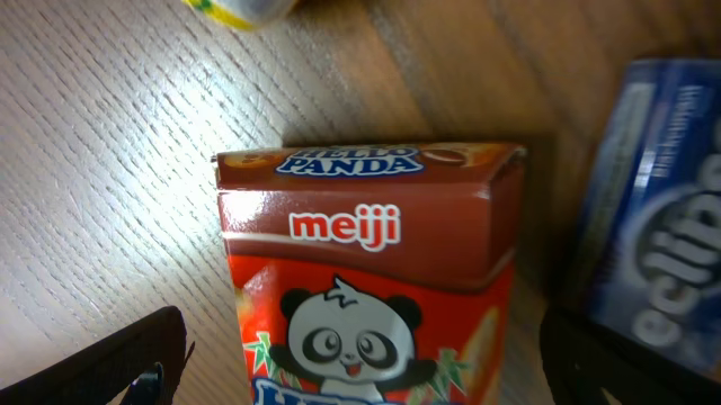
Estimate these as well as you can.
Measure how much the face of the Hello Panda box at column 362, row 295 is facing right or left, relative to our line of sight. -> 9° left.
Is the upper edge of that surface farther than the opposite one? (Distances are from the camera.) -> No.
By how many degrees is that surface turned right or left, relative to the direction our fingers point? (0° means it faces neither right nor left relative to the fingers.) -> 8° left.
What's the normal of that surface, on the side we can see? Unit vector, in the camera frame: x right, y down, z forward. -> (-0.14, 0.30, -0.94)
